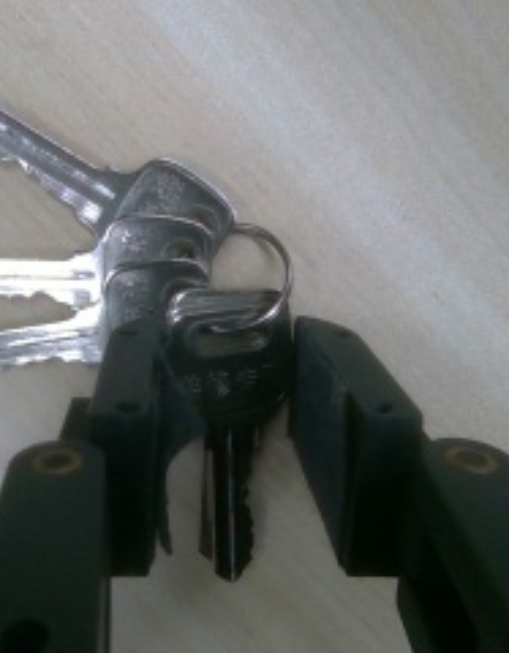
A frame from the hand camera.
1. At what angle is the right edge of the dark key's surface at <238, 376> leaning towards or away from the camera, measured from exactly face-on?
Away from the camera by 14°.
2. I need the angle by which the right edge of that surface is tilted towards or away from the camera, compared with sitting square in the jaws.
Away from the camera by 7°.
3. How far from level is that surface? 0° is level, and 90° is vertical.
9°.
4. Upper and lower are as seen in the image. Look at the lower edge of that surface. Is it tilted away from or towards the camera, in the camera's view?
Away from the camera.
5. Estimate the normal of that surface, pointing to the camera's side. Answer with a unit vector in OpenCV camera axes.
[0.26, 0.18, -0.95]
